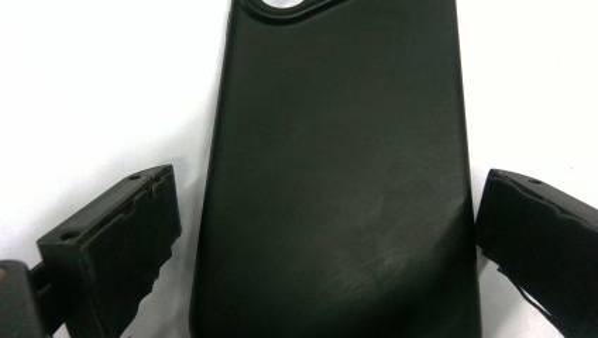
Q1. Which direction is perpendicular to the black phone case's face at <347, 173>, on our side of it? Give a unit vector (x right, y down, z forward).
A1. x=-0.01, y=-0.24, z=-0.97

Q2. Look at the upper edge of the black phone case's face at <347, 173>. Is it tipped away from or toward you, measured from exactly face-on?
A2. away

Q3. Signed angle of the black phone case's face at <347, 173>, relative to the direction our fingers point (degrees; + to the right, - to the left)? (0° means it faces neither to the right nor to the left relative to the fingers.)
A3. -1

